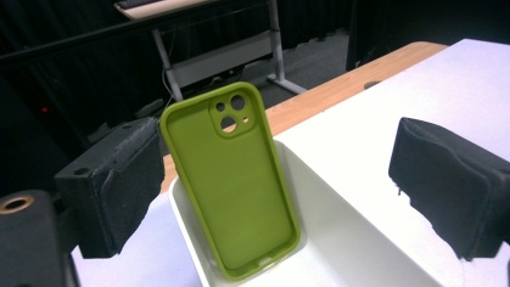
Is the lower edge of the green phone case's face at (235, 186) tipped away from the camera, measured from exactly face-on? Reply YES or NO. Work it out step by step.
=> Normal (right, down, forward): x=0.32, y=0.14, z=-0.94
Result: YES
